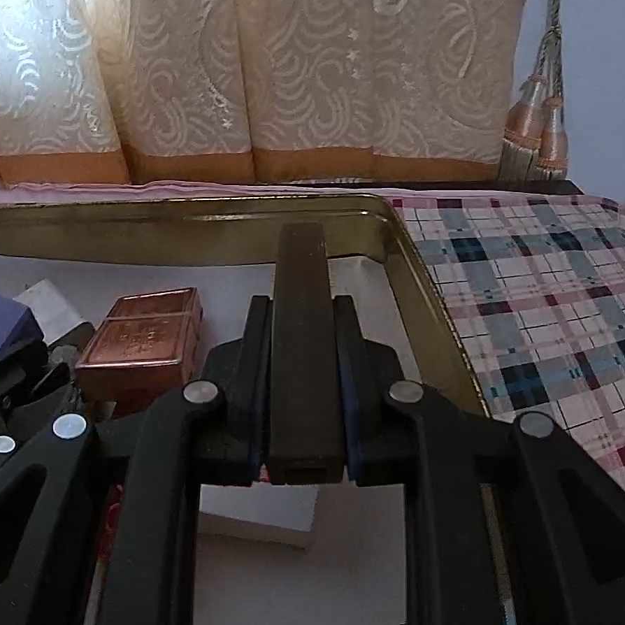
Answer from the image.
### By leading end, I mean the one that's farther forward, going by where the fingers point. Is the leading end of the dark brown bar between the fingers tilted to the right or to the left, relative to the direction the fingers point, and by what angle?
0°

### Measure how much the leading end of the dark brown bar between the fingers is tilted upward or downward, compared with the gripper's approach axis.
upward by 13°

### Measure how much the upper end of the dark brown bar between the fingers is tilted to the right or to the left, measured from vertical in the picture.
to the left by 1°

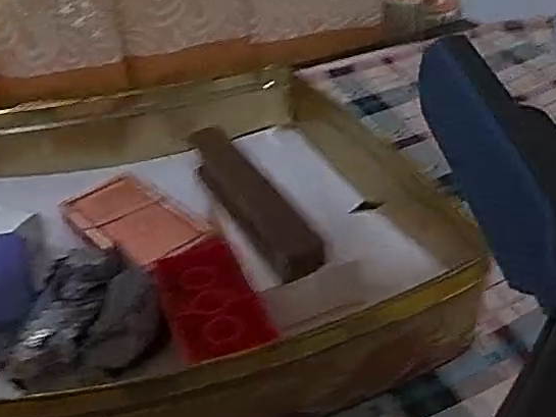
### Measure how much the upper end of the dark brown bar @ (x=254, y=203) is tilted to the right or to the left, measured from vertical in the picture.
to the left by 37°

